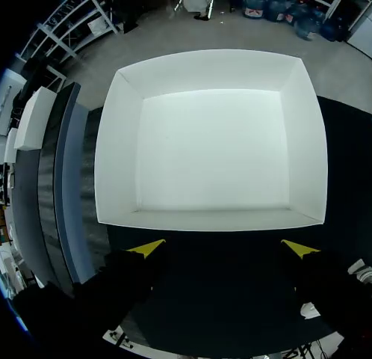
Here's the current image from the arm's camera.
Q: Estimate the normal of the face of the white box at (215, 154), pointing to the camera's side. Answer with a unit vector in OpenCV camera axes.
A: (-0.24, -0.02, -0.97)
